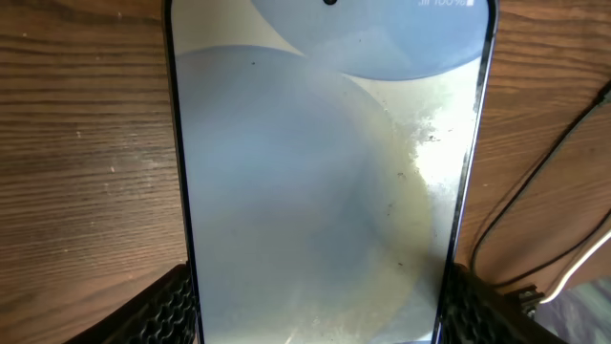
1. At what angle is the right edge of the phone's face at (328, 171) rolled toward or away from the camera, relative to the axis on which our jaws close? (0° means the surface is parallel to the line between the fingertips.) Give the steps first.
Normal (right, down, forward): x=0.00, y=0.29, z=-0.96
Line between the fingertips: x=1.00, y=0.01, z=0.00
Result: 0 deg
